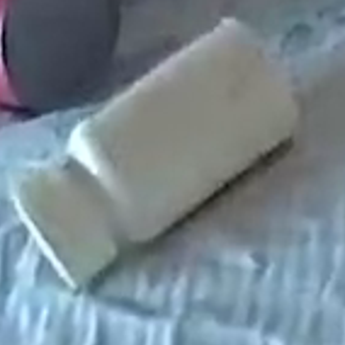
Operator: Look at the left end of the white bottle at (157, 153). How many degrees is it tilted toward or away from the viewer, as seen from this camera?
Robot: toward by 7°
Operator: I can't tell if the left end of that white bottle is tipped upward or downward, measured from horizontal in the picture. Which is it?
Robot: down
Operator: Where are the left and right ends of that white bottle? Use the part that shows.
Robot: (38, 245) and (280, 65)
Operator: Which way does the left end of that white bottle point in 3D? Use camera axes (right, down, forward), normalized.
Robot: x=-0.81, y=0.57, z=-0.13
